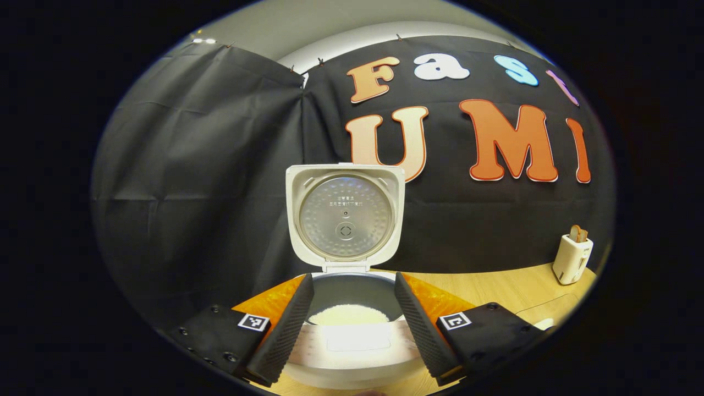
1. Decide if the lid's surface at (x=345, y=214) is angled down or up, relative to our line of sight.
Down.
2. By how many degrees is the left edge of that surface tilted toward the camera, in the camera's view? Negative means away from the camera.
-2
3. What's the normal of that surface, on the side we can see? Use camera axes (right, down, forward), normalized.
(0.00, 0.16, -0.99)
